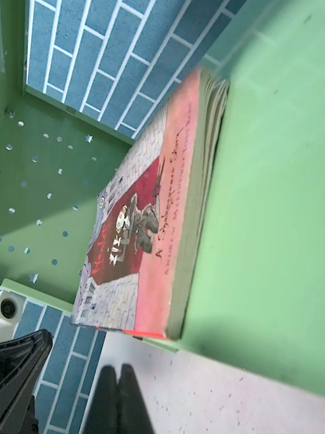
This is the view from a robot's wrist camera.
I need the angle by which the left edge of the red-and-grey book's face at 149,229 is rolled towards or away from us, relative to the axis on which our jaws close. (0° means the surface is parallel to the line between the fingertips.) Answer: 68° away
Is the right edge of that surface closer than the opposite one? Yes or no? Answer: Yes
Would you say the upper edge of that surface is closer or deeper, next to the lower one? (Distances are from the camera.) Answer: Deeper
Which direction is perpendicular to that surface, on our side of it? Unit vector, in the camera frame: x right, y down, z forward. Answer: (-0.88, -0.31, -0.36)
